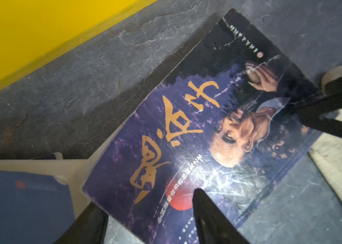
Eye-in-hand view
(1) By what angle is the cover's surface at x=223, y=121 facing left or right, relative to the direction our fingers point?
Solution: 3 deg right.
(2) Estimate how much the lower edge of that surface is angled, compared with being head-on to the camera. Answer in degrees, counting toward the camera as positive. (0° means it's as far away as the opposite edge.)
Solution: 4
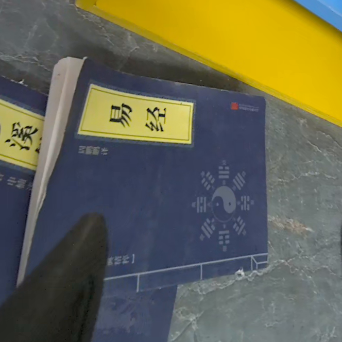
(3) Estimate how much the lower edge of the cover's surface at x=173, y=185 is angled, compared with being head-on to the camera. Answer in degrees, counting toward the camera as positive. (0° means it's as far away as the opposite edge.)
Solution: 0
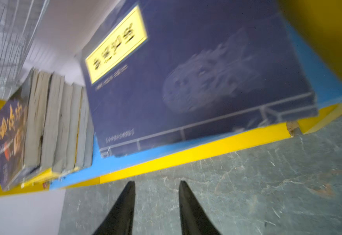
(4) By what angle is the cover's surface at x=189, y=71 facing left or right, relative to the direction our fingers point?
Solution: 38 deg left.
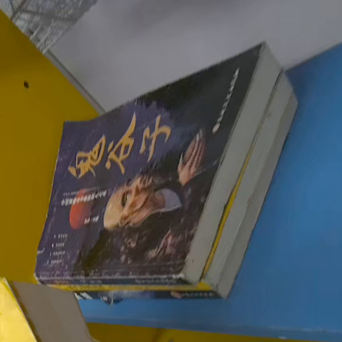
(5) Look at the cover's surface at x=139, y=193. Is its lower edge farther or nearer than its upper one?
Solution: Nearer.
